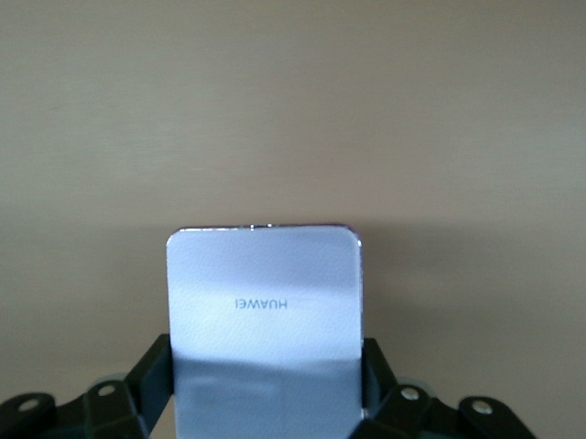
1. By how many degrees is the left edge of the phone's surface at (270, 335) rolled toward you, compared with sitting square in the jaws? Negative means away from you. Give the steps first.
Normal (right, down, forward): [-0.06, 0.02, -1.00]
Line between the fingertips: [1.00, -0.01, 0.00]
Result: -4
